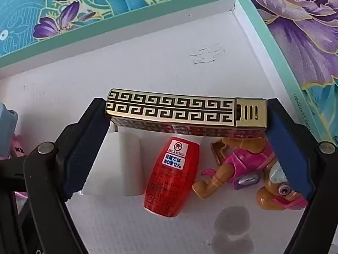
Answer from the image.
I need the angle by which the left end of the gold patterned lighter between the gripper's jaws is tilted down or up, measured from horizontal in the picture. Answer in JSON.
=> {"direction": "up", "degrees": 5}
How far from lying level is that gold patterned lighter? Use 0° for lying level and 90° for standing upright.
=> 2°
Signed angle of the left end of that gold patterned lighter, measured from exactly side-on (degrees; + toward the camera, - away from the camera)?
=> -4
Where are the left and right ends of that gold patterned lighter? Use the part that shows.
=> (106, 104) and (267, 120)
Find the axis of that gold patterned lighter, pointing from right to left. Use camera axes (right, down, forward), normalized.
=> (-0.98, -0.12, 0.13)
